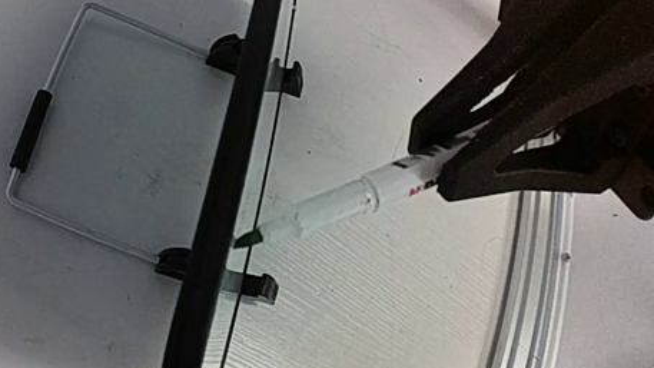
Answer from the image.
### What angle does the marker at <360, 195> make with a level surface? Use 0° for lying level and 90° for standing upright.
21 degrees

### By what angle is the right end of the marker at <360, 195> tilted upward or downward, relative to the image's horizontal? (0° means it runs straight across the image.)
Up by 24 degrees

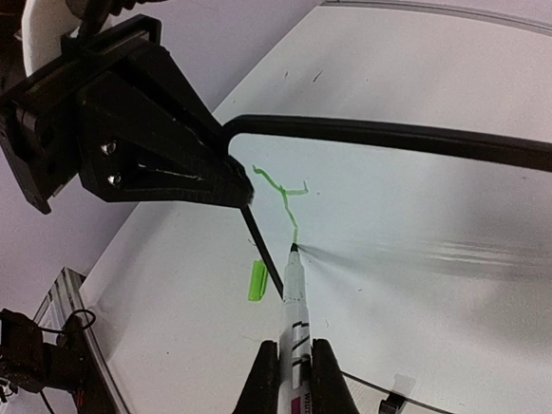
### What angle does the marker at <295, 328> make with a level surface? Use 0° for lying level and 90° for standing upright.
26 degrees

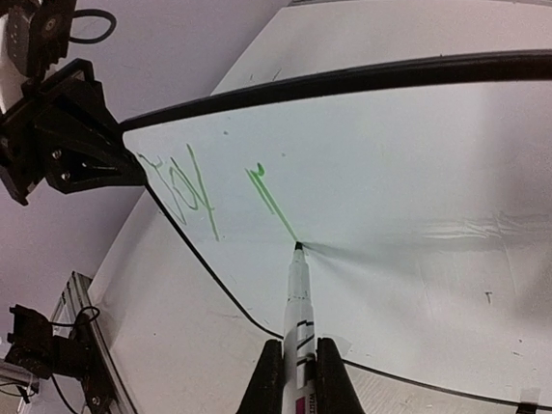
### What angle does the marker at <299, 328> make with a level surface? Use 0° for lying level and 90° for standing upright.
31 degrees

